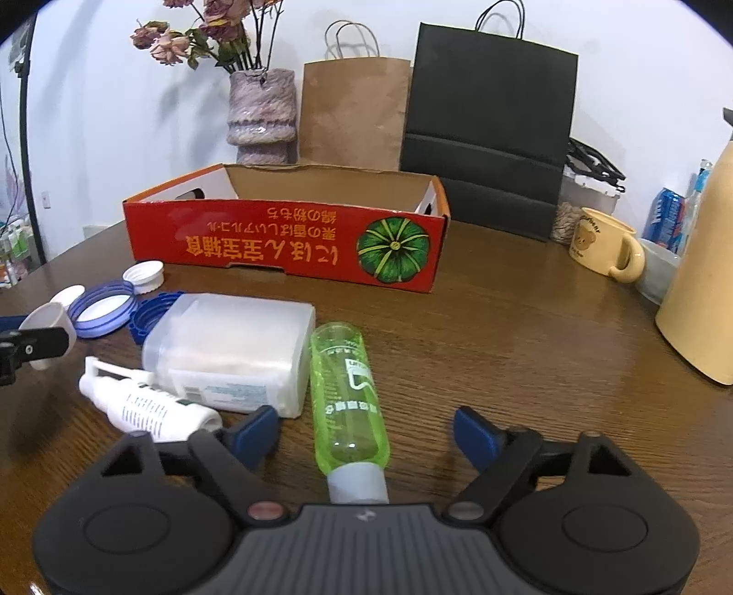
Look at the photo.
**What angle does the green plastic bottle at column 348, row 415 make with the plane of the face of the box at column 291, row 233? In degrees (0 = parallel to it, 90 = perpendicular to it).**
73°

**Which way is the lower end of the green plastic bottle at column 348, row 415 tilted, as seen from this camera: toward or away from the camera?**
toward

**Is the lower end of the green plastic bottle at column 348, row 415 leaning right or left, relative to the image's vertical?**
right

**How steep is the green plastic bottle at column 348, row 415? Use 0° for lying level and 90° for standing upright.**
4°

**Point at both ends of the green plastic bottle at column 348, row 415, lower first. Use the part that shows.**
column 362, row 507 and column 335, row 322

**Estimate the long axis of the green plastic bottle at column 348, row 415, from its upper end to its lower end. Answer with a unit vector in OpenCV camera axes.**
[0.15, 0.56, -0.81]

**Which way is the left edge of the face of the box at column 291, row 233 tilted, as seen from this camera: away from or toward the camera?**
away

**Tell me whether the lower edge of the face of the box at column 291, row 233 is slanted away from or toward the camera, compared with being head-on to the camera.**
away

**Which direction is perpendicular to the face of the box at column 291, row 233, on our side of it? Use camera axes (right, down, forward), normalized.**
[-0.15, 0.52, -0.84]

